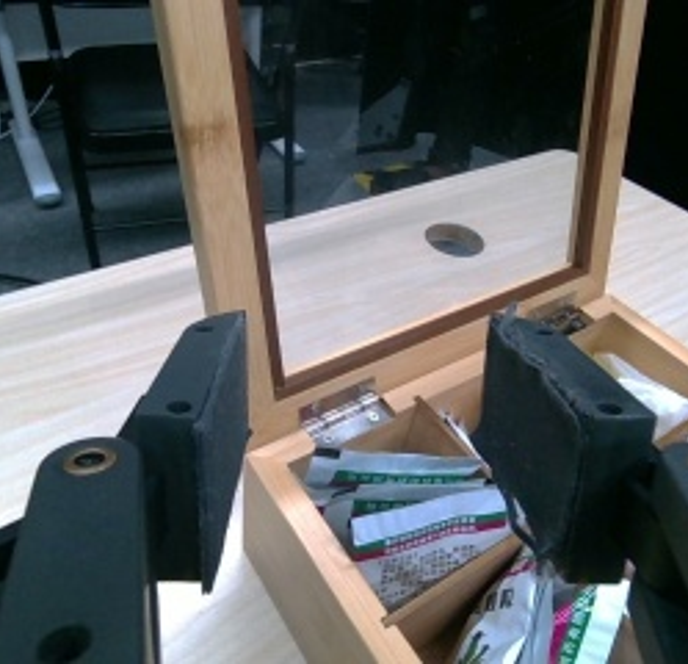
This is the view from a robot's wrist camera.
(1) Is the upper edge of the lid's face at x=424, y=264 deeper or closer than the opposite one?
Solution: closer
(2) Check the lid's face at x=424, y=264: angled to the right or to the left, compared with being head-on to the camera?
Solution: to the right
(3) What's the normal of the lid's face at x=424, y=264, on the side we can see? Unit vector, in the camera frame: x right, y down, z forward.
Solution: x=0.56, y=0.31, z=-0.77
